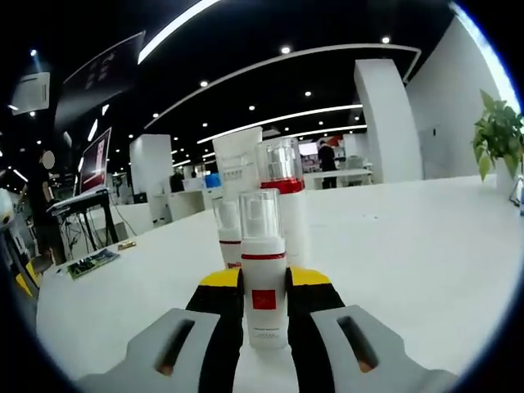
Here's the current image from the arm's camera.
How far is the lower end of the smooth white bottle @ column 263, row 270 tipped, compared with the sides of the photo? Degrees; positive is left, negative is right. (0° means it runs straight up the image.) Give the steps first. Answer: Ends: lower column 268, row 348; upper column 258, row 190
Result: -4
